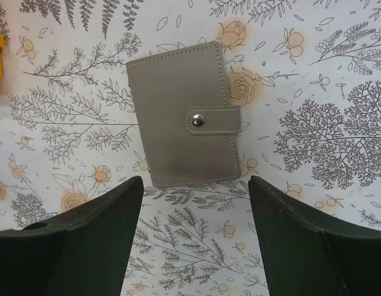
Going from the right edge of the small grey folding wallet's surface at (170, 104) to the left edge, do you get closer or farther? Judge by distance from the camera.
farther

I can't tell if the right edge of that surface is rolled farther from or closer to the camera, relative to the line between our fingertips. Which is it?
closer to the camera

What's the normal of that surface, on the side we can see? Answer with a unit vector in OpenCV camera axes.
x=-0.22, y=0.27, z=-0.94

